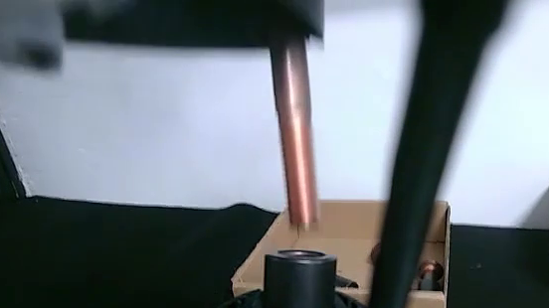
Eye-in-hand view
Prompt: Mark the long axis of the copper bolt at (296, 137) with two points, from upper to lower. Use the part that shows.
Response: (288, 36) and (304, 228)

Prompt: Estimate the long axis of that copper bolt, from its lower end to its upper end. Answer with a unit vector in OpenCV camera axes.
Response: [-0.08, -0.99, 0.09]

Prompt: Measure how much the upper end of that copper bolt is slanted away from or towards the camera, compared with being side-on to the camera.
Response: 7 degrees away from the camera.

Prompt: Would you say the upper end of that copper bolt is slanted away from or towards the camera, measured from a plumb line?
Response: Away from the camera.

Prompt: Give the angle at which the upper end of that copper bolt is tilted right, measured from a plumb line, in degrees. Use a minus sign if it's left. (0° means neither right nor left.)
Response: 3

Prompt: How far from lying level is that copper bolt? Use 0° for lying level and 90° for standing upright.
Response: 68 degrees.

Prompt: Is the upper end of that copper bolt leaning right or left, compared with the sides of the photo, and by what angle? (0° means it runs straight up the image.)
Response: 5 degrees left.

